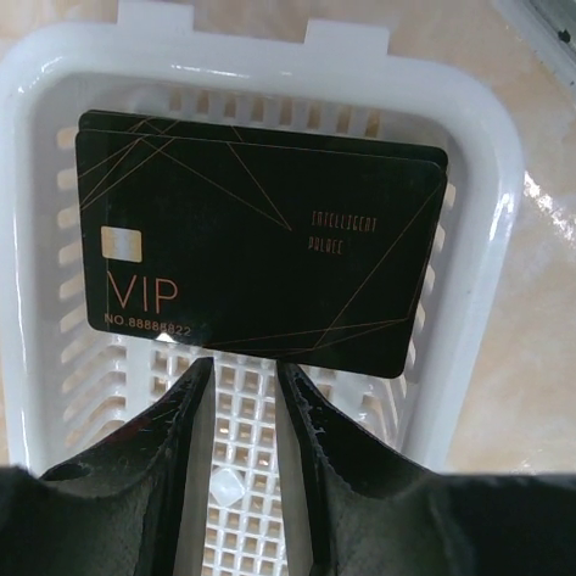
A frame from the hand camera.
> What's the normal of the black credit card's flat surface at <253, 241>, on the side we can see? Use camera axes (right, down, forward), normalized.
[-0.14, 0.38, -0.91]
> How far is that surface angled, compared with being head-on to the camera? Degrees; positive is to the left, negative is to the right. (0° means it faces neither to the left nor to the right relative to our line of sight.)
12
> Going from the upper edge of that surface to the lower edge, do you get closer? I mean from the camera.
No
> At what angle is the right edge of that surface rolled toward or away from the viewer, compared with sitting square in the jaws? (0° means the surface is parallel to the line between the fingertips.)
11° toward
